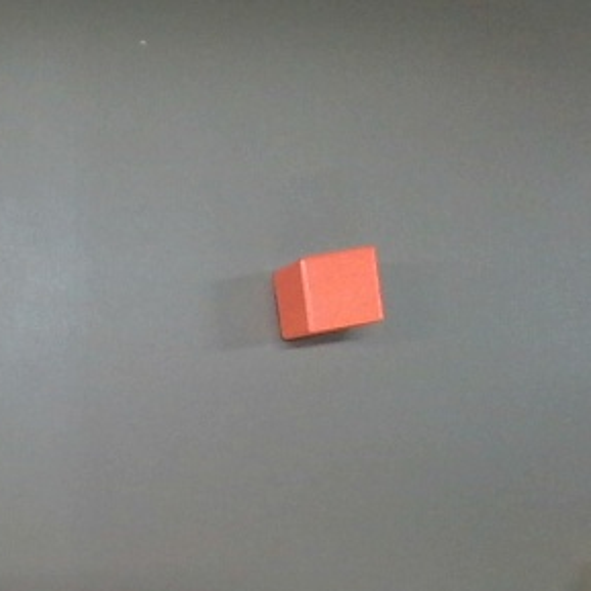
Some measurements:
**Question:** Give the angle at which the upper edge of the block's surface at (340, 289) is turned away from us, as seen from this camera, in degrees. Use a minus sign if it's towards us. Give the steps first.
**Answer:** Normal (right, down, forward): x=0.29, y=-0.09, z=-0.95
Result: 5

